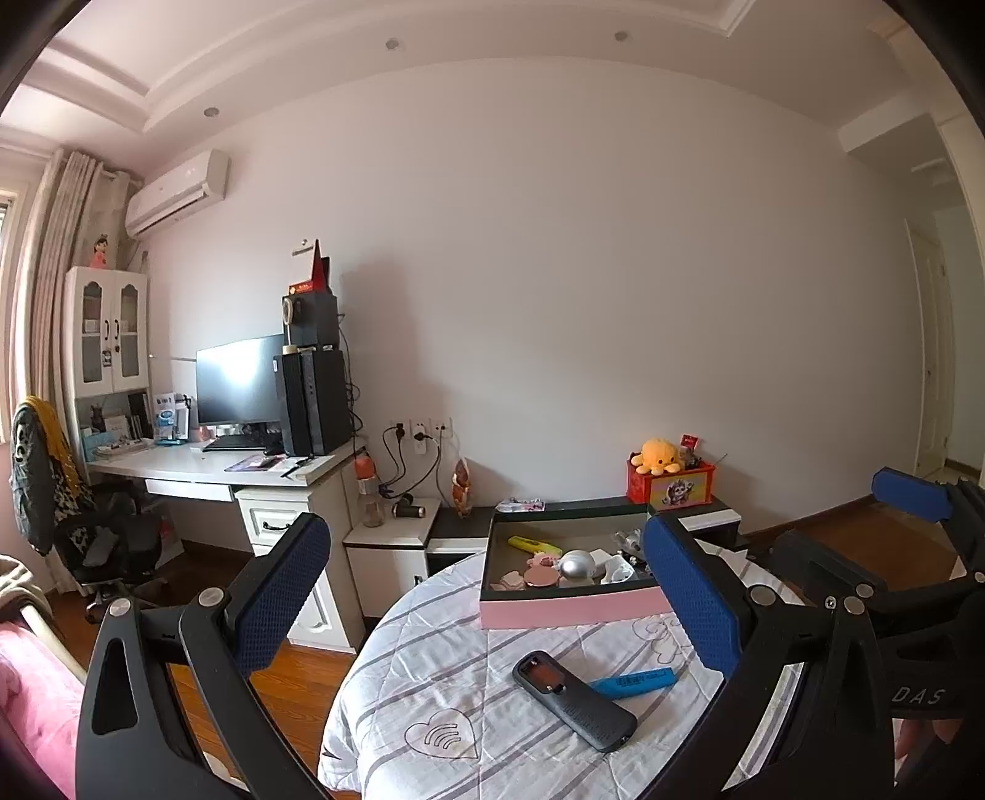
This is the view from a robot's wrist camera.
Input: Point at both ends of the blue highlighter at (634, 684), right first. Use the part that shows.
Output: (677, 674) and (590, 691)
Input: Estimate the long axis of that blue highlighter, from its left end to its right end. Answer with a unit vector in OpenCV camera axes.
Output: (1.00, -0.01, 0.01)
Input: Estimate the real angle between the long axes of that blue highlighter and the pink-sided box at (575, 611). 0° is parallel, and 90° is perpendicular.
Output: 5°.
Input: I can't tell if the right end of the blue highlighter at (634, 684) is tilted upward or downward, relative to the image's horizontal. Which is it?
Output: Up.
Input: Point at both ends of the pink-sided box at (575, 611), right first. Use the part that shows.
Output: (669, 598) and (479, 615)
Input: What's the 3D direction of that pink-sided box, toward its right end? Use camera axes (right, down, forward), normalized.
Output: (1.00, -0.06, -0.07)
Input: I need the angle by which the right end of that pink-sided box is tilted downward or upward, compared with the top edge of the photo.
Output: Up by 5°.
